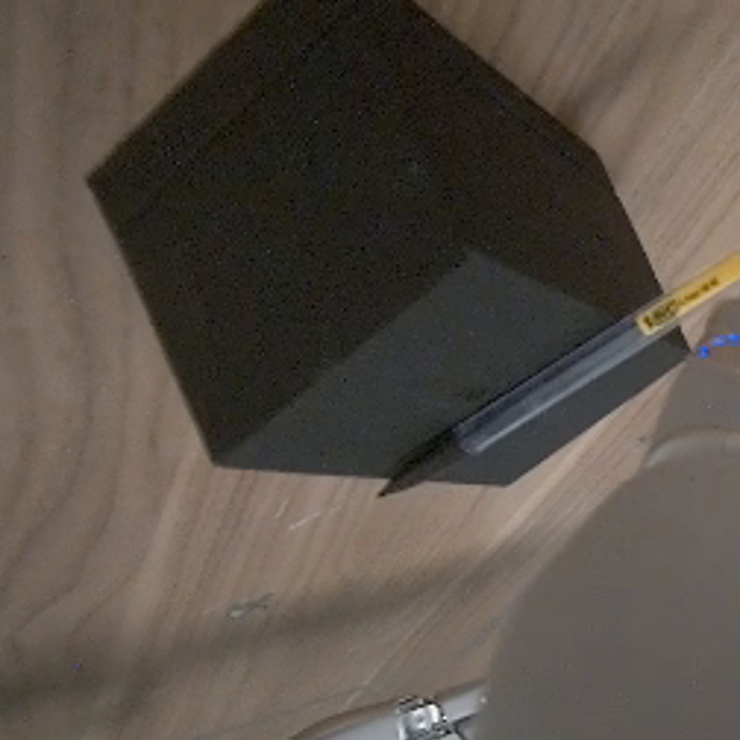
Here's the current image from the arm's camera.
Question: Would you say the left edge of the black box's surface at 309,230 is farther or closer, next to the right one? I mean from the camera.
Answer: Farther

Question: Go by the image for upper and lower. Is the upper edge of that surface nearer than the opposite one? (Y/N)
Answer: N

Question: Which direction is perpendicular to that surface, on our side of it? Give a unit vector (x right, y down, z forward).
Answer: x=-0.76, y=-0.15, z=-0.63

